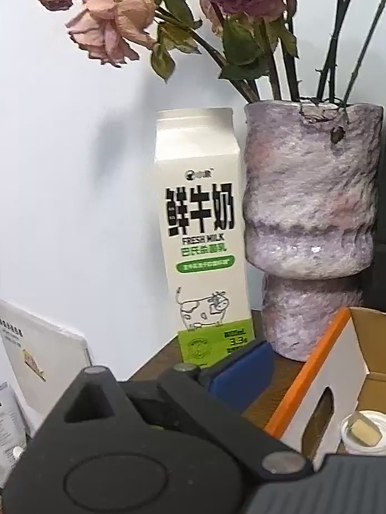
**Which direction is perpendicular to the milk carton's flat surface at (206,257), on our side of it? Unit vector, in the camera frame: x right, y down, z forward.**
(0.05, 0.30, -0.95)

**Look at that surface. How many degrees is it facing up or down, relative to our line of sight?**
down by 18 degrees

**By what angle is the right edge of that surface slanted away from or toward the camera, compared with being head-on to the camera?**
away from the camera by 5 degrees

